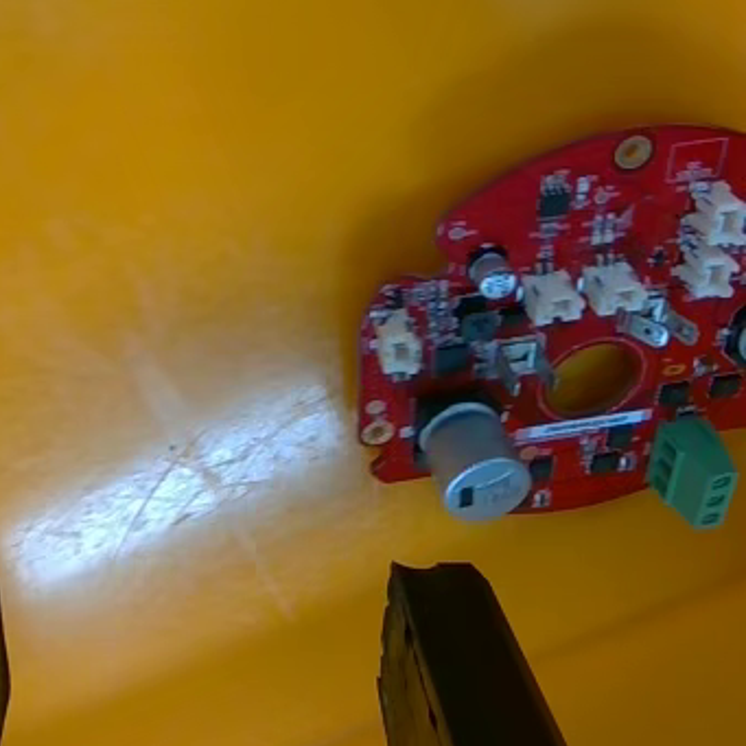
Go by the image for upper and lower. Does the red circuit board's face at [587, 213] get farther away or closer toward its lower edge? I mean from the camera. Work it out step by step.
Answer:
Normal (right, down, forward): (0.27, 0.65, -0.71)
Result: Farther away.
